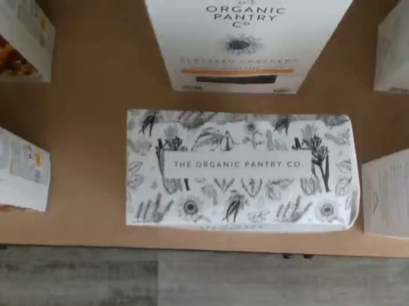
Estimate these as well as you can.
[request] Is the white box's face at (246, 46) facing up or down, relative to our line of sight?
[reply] down
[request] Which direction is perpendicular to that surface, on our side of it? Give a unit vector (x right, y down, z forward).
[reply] (-0.01, 0.99, -0.17)
